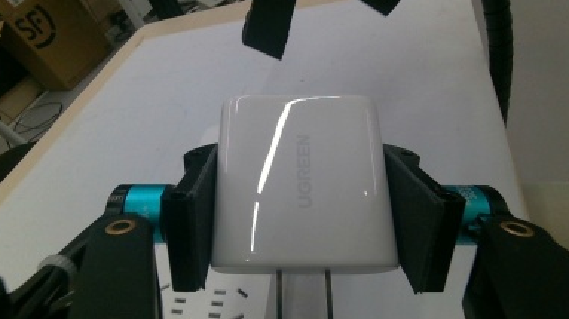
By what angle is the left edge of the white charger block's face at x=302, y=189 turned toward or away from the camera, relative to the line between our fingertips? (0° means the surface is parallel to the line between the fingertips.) away by 2 deg
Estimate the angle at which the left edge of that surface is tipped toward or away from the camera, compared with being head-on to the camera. toward by 4 deg
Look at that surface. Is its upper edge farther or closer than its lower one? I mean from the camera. farther
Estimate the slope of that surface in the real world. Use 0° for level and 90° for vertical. 25 deg
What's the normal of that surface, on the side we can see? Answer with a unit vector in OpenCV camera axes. (0.01, -0.38, -0.93)
